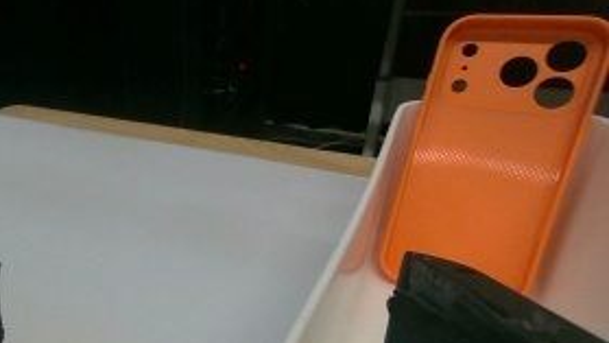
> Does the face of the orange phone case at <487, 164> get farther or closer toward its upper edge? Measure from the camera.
Farther.
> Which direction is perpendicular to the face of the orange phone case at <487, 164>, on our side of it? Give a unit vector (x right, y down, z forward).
[-0.17, -0.16, -0.97]
